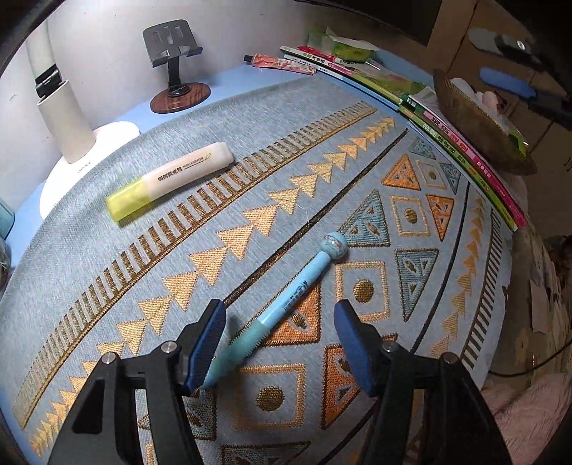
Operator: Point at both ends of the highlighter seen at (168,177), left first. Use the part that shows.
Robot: (108,212) and (230,149)
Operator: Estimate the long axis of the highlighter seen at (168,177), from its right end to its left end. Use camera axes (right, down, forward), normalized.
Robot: [-0.81, 0.46, -0.37]
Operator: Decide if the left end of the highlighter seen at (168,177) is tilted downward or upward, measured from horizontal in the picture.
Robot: down
